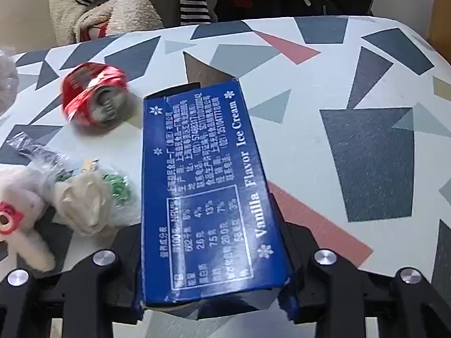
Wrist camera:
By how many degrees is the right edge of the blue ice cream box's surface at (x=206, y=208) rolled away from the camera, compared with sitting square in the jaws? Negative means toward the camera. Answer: -9
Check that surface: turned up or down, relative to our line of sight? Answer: up
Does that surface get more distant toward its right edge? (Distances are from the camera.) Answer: no
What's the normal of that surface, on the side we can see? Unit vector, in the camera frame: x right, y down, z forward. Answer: x=-0.12, y=-0.53, z=-0.84
